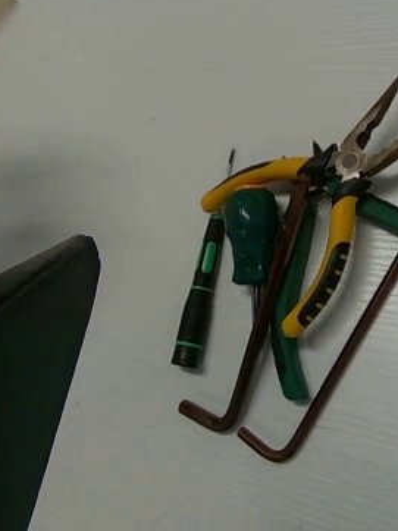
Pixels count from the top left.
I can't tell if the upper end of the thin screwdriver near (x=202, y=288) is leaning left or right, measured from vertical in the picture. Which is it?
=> right
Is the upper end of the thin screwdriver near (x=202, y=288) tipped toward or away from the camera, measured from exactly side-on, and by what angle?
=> away by 11°
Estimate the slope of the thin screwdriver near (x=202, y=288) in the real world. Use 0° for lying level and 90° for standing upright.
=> 5°
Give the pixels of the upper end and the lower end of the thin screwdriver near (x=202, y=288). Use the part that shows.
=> (x=219, y=211) and (x=184, y=368)
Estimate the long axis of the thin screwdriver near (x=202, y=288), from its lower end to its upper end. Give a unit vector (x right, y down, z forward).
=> x=0.21, y=-0.95, z=0.22
